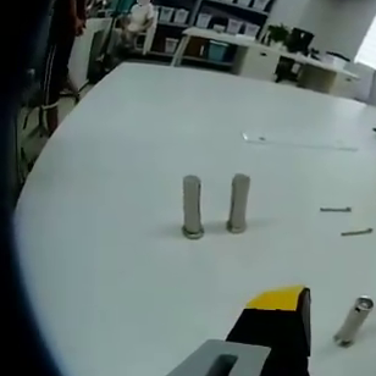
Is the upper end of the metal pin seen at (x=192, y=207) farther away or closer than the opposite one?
closer

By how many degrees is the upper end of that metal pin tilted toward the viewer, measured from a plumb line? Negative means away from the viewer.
-2

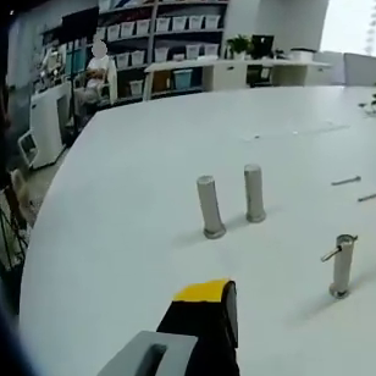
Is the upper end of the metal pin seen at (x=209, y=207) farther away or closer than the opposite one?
closer

